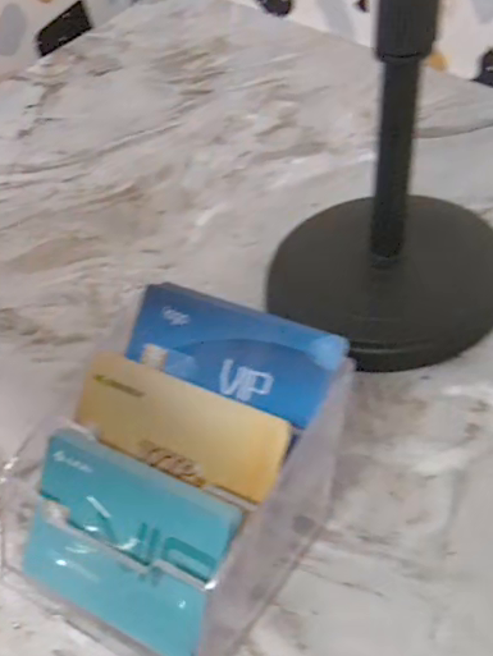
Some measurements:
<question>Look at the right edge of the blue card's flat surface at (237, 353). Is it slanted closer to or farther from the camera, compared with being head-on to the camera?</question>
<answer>Closer.</answer>
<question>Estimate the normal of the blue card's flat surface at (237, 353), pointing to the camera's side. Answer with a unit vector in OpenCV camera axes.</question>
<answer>[-0.43, -0.17, -0.89]</answer>
